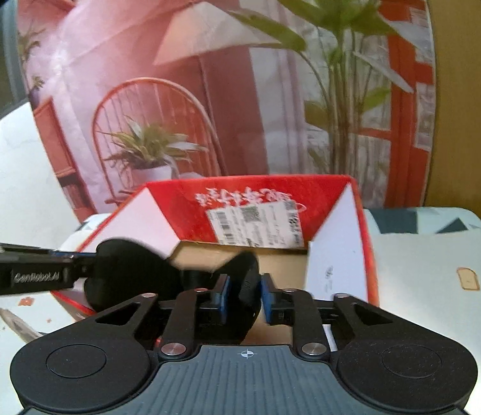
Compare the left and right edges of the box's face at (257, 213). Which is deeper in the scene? left
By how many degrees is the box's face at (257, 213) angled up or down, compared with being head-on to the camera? 33 degrees down
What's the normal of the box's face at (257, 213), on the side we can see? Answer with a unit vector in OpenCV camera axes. [-0.29, 0.51, -0.81]
